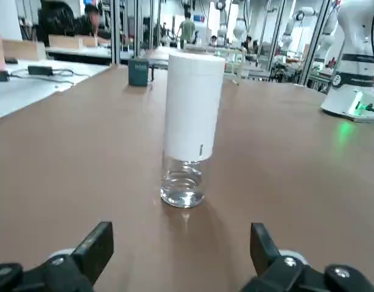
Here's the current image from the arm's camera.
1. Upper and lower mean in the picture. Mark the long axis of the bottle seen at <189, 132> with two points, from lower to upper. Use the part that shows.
<180, 207> and <198, 54>
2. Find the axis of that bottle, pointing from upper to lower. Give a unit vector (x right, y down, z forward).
x=-0.11, y=0.90, z=0.42
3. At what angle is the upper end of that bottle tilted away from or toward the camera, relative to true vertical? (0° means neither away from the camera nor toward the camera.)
0°
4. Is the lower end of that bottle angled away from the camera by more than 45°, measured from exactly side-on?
no
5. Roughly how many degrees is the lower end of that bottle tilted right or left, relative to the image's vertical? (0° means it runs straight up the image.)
left by 7°
